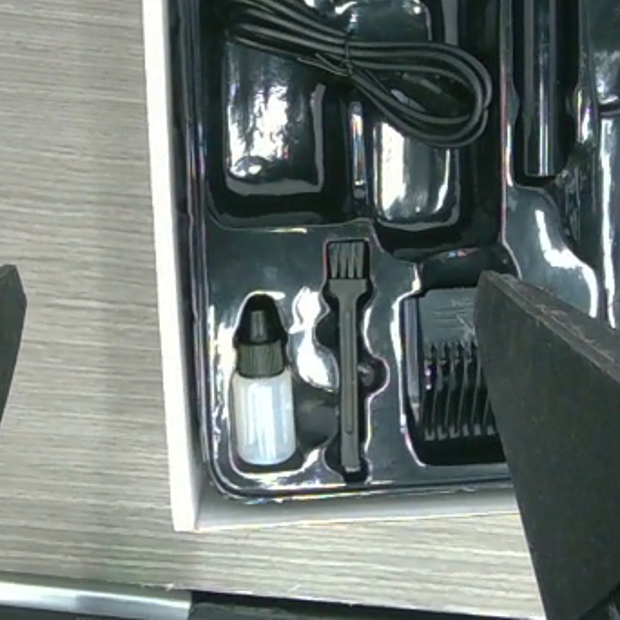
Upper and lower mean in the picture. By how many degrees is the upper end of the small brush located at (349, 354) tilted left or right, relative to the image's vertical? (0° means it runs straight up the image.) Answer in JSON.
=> {"direction": "left", "degrees": 1}
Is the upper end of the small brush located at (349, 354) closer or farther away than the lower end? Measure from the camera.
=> Closer
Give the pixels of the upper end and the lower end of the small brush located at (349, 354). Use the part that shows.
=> (346, 240) and (351, 475)
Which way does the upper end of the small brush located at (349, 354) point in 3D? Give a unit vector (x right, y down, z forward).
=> x=-0.02, y=-0.97, z=-0.24
